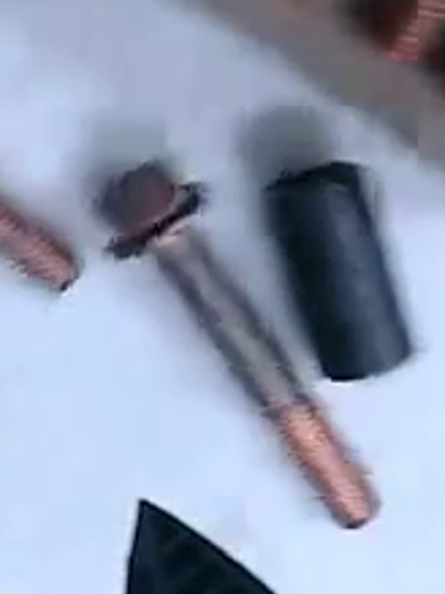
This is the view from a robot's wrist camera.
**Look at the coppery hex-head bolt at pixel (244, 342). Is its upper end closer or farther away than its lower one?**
Closer

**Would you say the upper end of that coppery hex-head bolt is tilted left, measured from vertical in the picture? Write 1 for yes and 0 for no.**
1

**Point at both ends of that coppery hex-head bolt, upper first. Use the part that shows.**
(123, 170) and (370, 520)

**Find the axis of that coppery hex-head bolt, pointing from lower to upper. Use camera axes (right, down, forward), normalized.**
(-0.55, -0.78, -0.30)

